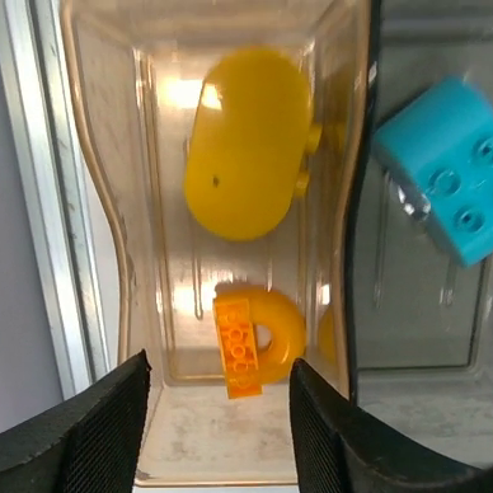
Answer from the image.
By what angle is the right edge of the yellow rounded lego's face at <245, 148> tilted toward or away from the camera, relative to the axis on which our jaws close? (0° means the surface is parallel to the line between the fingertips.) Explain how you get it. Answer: Normal (right, down, forward): x=-0.11, y=0.26, z=-0.96
Line between the fingertips: x=1.00, y=0.01, z=0.01
Result: toward by 7°
